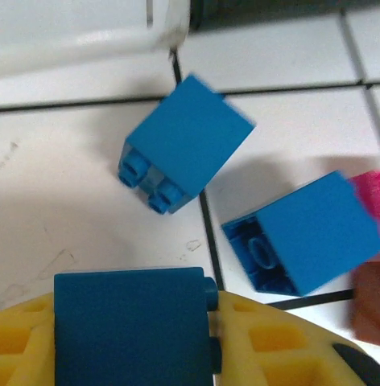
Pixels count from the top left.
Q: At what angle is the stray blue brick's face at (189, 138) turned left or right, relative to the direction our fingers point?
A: Right by 7 degrees
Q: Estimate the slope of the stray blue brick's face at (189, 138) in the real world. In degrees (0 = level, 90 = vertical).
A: 1 degree
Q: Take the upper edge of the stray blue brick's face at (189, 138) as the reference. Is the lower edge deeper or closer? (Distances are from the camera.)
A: Closer
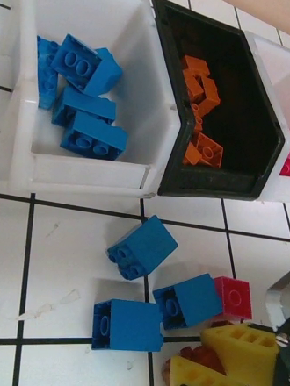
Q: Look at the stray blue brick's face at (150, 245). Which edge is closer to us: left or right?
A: Left
